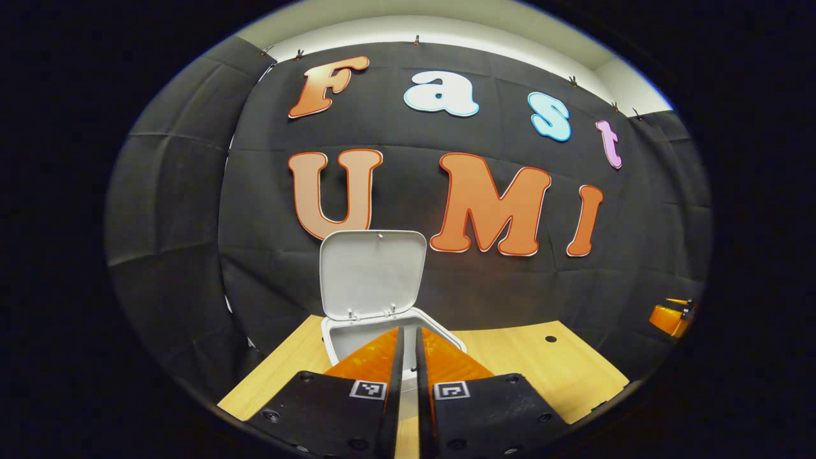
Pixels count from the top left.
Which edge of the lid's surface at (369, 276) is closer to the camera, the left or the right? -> Left.
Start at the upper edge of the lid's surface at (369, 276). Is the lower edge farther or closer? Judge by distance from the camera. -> Farther.
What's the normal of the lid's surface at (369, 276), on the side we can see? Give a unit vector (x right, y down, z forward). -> x=0.48, y=0.24, z=-0.84
